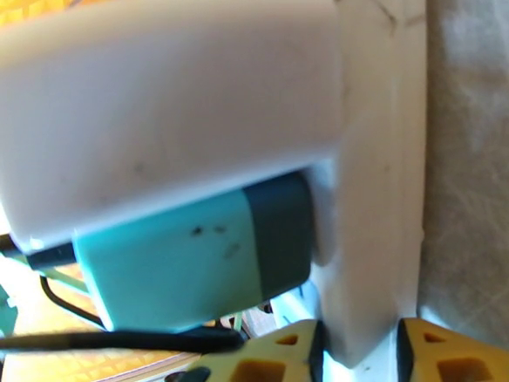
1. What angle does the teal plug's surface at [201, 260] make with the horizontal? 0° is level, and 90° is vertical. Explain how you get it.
Normal (right, down, forward): (0.37, 0.37, -0.85)
Up: (-0.90, 0.31, -0.30)
Result: 88°.
